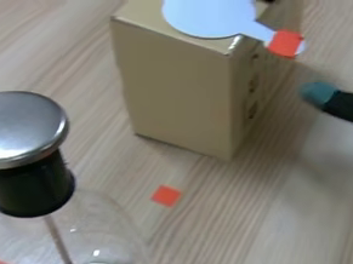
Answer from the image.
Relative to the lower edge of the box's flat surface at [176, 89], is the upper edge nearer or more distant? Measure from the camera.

Nearer

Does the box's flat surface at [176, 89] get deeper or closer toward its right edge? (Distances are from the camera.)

Closer

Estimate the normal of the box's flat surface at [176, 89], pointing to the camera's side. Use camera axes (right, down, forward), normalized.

[-0.46, 0.60, -0.66]

